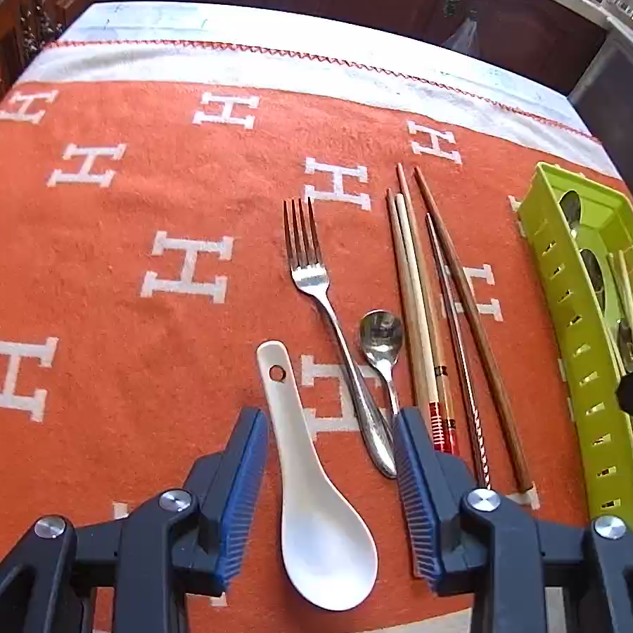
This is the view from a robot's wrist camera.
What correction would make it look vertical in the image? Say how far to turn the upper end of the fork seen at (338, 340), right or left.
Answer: turn it right by 22°
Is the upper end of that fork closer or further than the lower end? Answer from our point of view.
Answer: further
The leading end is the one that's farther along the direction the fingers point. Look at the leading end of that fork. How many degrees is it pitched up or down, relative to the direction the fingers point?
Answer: up by 48°
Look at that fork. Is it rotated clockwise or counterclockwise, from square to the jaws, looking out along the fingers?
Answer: counterclockwise
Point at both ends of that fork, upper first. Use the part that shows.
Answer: (283, 202) and (394, 478)
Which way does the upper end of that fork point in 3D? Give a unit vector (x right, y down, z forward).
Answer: (-0.33, -0.85, 0.40)
